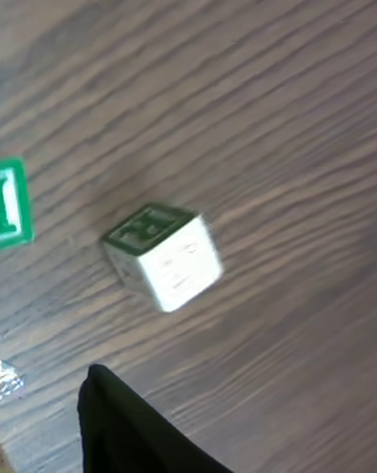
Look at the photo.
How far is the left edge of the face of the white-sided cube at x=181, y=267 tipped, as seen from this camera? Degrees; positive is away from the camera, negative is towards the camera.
-39
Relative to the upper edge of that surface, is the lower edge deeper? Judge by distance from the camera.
yes
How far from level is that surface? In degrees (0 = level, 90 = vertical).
3 degrees
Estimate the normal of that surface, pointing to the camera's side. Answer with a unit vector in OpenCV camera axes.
x=0.61, y=0.24, z=-0.75
